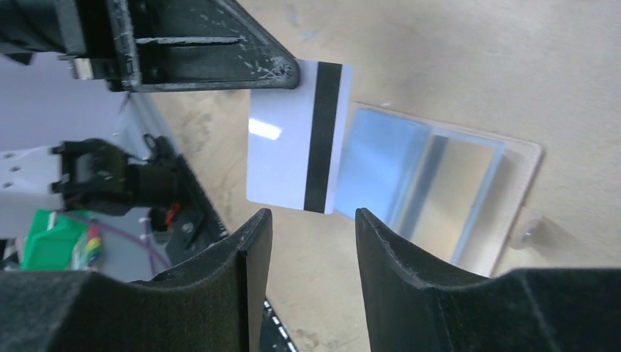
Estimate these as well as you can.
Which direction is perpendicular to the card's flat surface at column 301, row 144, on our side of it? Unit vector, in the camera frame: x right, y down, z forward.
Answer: x=-0.21, y=0.28, z=-0.94
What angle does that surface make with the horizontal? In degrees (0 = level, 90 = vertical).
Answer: 35°
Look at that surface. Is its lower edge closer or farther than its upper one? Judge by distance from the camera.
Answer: farther
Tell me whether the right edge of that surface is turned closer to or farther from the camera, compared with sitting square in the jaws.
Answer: closer to the camera
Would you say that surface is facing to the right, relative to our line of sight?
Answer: no
